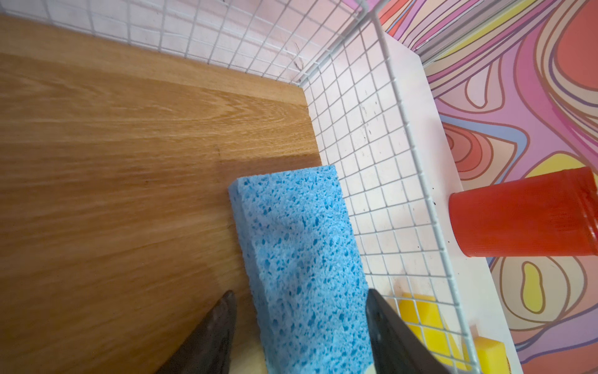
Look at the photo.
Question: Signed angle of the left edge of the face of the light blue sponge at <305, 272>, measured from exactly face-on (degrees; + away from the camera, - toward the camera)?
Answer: -39

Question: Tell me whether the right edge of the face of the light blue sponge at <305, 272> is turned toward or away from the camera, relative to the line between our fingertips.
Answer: Away.

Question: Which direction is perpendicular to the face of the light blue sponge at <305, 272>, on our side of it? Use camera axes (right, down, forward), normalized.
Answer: [0.60, -0.23, -0.76]

